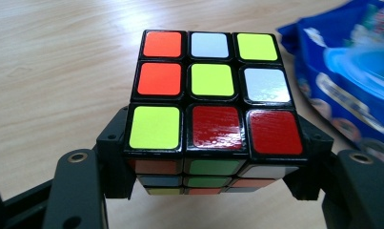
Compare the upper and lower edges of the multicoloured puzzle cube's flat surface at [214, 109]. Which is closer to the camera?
Lower.

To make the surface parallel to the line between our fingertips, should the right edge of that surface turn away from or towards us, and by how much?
Turn it 1° towards us.

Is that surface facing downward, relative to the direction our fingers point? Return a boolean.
False

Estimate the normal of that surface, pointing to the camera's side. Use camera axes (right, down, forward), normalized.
[0.06, -0.45, -0.89]

